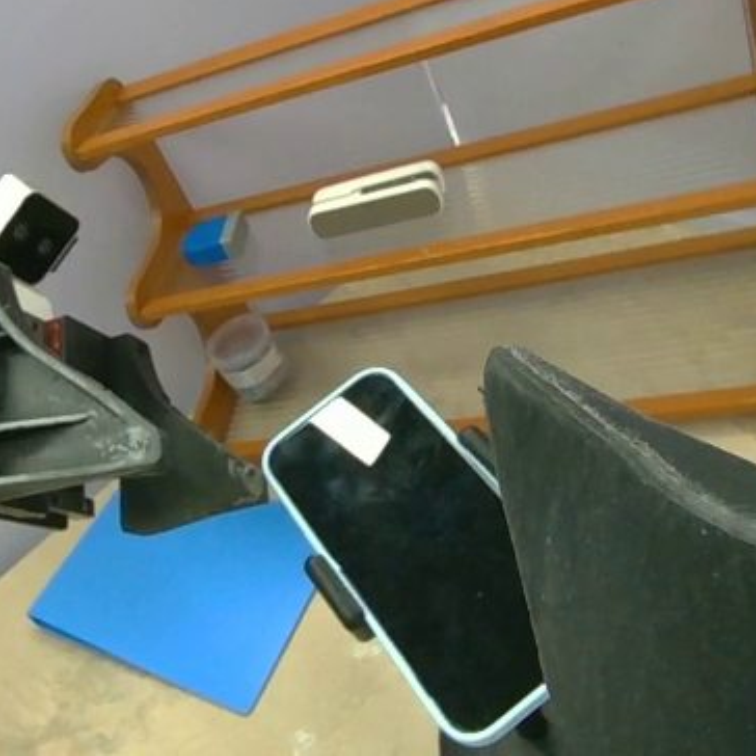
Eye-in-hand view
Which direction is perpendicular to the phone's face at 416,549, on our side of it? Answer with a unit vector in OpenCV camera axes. x=-0.26, y=-0.44, z=-0.86
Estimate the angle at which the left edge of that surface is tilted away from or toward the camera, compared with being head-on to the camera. Away by 13 degrees.
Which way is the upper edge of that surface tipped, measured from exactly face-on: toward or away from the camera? Away.
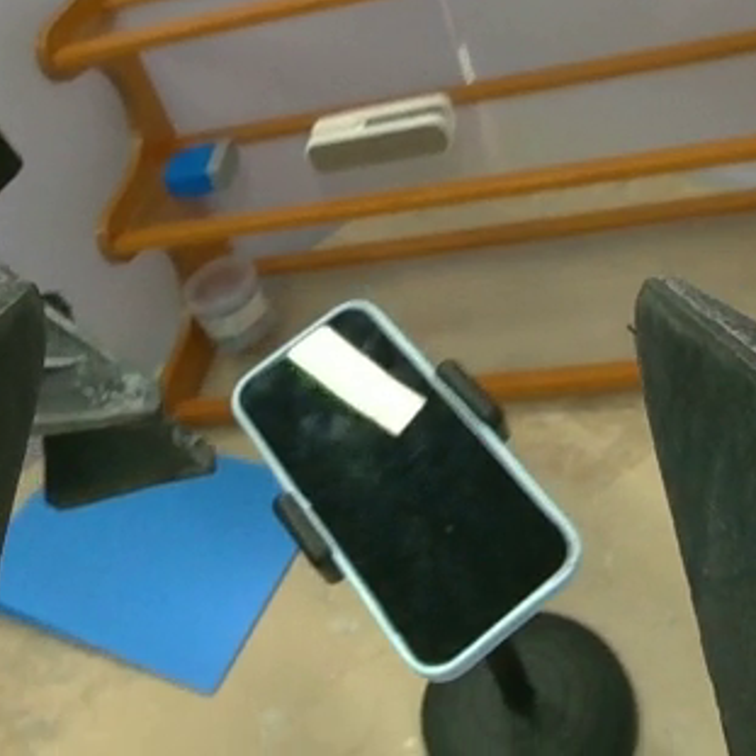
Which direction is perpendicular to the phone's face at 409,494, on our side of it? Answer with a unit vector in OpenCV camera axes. x=-0.25, y=-0.45, z=-0.86
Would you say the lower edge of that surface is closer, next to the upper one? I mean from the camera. Yes.
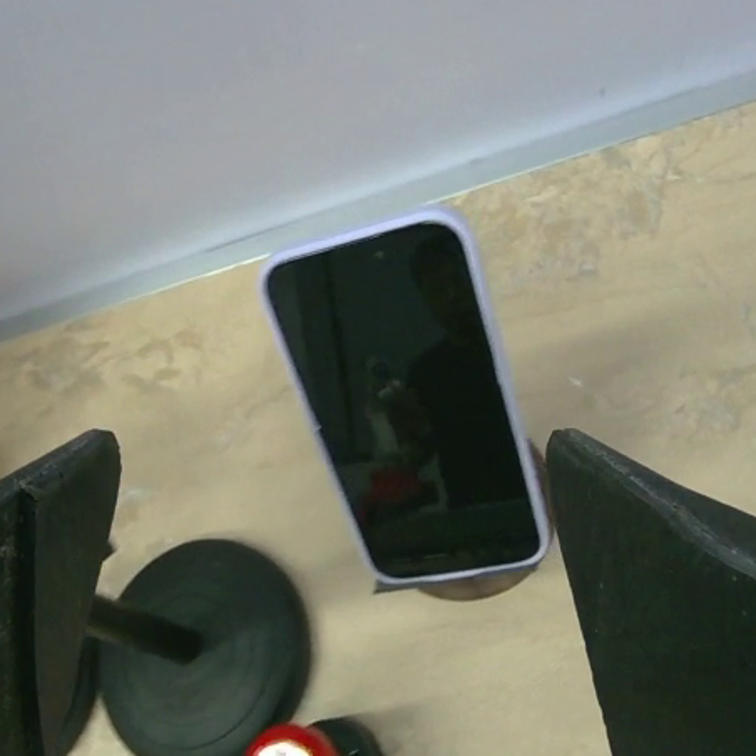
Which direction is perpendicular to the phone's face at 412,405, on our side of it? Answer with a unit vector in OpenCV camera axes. x=-0.08, y=0.49, z=-0.87
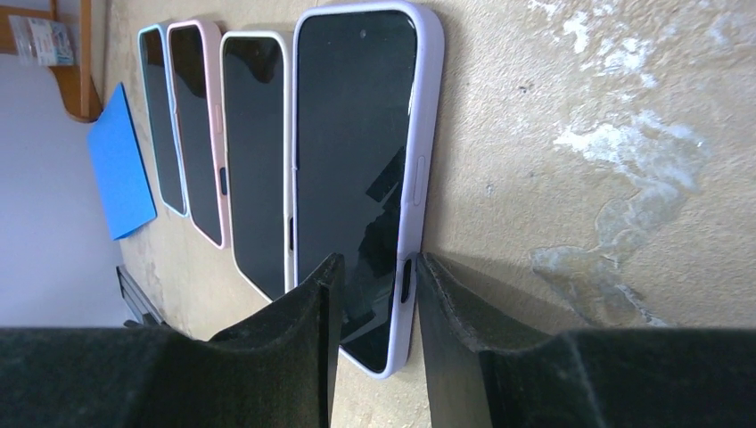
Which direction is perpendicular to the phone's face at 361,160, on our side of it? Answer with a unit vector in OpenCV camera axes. x=-0.72, y=0.19, z=-0.67
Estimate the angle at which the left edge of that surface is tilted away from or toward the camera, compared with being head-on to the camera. Away by 49 degrees.
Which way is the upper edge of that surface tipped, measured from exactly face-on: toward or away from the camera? Toward.
